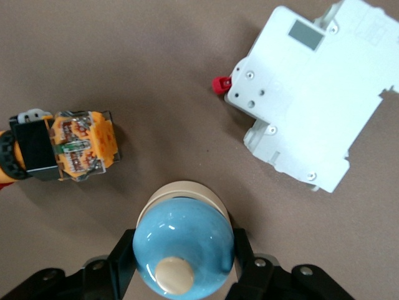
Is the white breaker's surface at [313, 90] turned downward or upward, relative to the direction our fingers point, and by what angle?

4 degrees downward

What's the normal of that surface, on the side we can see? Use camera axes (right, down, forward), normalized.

x=-0.06, y=0.18, z=-0.98

